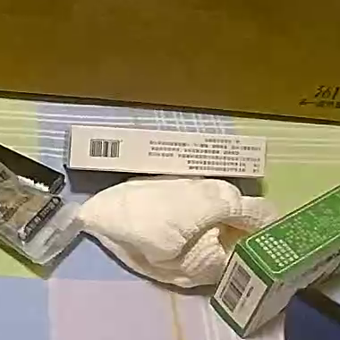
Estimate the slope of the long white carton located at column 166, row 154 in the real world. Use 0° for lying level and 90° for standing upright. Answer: 0°
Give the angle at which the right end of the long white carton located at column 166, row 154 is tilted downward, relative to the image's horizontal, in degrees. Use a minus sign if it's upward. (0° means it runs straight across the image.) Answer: 4
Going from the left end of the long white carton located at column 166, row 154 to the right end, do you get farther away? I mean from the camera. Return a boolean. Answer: true
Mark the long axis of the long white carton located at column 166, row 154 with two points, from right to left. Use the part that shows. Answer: column 266, row 162 and column 66, row 147
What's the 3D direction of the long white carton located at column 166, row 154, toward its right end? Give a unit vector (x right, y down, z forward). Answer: (0.97, 0.07, 0.23)
